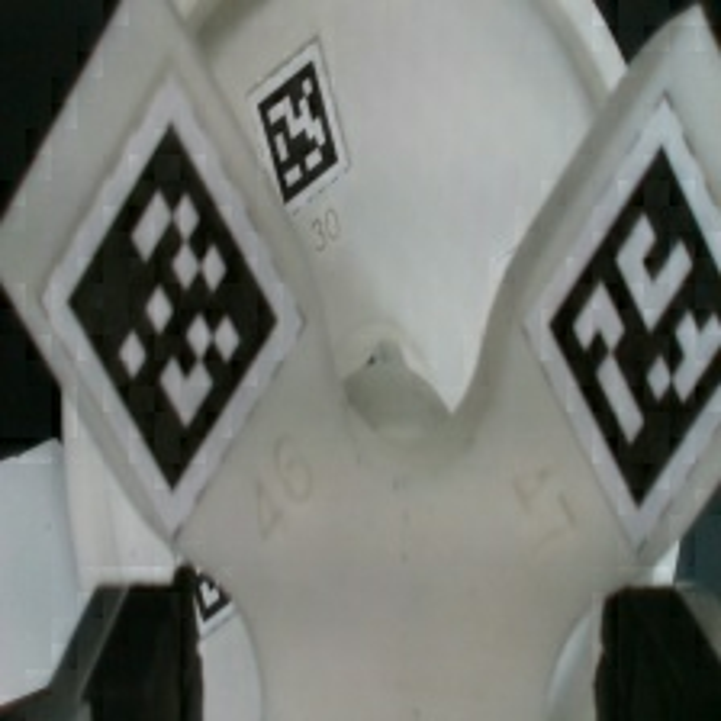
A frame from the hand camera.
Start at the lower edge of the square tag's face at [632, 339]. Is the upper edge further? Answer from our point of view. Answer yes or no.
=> no
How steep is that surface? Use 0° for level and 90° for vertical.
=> 3°
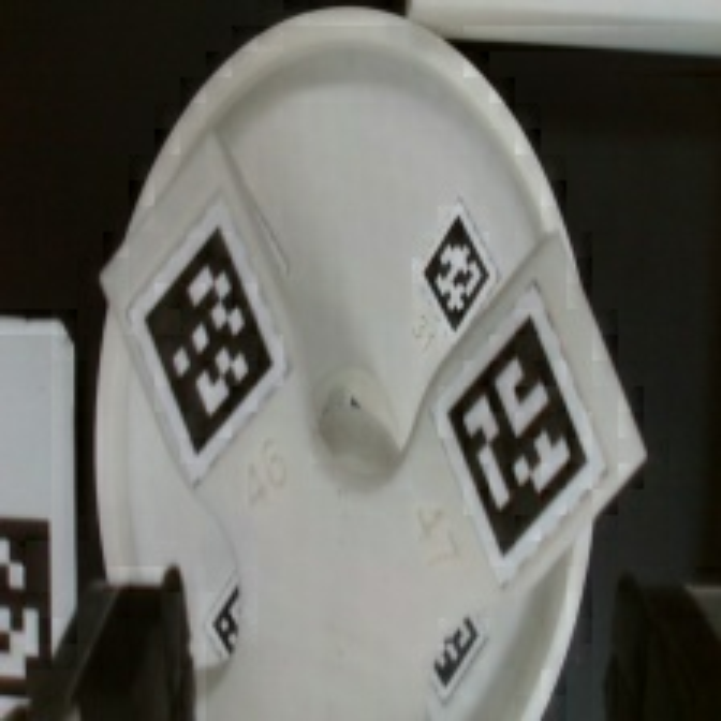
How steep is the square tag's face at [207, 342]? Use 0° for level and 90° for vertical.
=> 7°
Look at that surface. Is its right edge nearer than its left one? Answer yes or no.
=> yes
